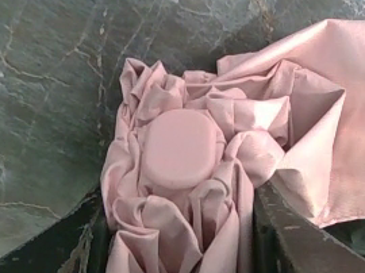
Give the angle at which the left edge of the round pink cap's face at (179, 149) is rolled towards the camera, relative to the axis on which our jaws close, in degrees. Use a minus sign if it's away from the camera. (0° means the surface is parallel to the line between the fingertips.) 1
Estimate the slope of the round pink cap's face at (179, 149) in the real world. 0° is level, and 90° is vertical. 73°
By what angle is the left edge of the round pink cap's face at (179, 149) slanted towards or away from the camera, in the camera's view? away from the camera by 1°
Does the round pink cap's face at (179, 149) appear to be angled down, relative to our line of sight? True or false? false
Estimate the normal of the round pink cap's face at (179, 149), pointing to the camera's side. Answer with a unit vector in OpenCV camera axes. (-0.01, -0.48, -0.88)
